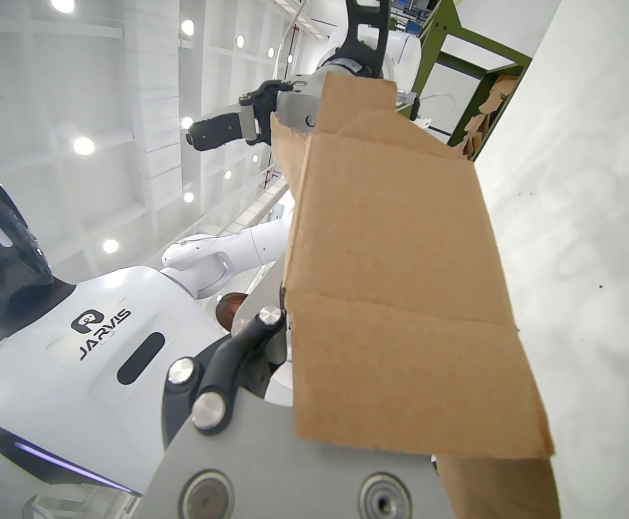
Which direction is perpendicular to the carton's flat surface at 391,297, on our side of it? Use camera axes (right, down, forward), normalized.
(0.06, -0.48, -0.88)
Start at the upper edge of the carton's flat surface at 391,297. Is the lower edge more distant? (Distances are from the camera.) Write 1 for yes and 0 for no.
0
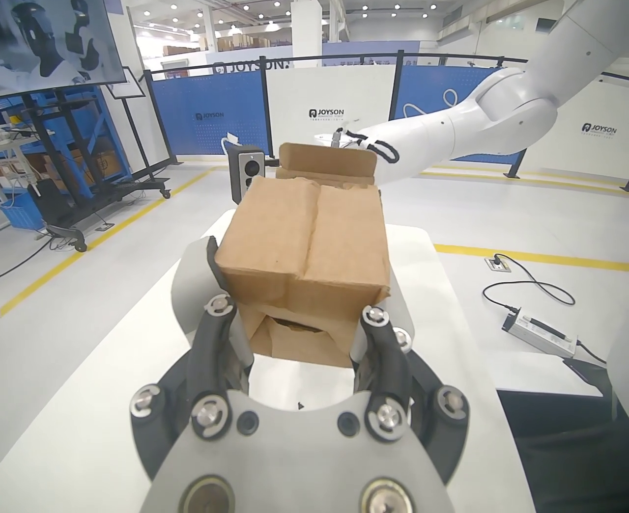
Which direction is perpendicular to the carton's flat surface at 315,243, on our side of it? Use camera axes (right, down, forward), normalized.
(0.06, -0.64, -0.77)
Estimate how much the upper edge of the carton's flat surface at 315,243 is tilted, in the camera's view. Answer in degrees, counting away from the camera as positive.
43
